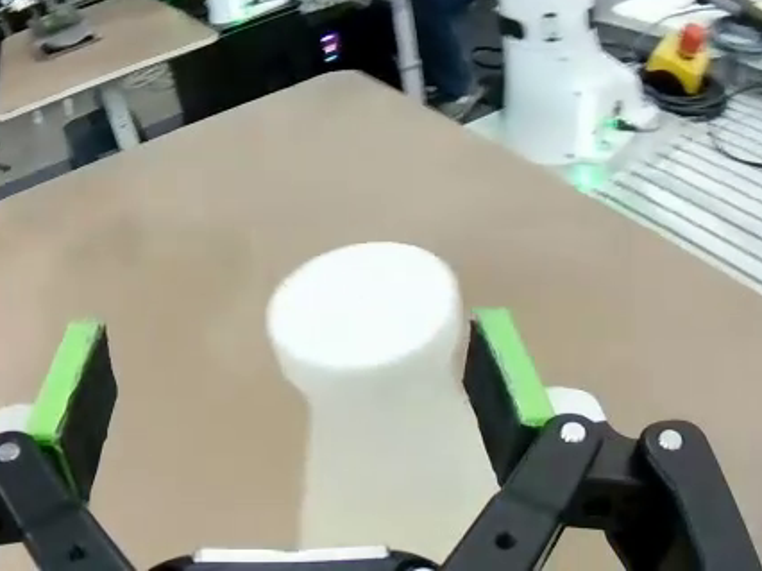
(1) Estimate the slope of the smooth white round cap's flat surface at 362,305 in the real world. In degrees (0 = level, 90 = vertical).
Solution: 1 deg.
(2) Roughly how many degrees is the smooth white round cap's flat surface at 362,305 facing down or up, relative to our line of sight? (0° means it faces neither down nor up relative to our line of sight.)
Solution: 49 deg up.
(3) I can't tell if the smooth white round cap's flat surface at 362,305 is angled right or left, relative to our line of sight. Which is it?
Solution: Left.
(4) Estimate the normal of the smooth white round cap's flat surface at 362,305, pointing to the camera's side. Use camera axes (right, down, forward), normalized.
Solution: x=-0.15, y=-0.76, z=-0.63
